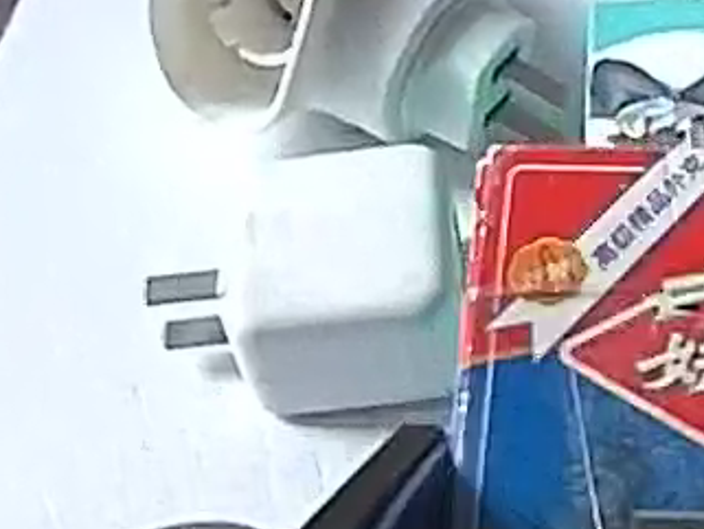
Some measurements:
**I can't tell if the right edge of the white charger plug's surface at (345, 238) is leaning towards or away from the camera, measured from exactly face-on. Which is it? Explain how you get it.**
Normal (right, down, forward): [-0.19, -0.62, -0.76]
Result: towards the camera

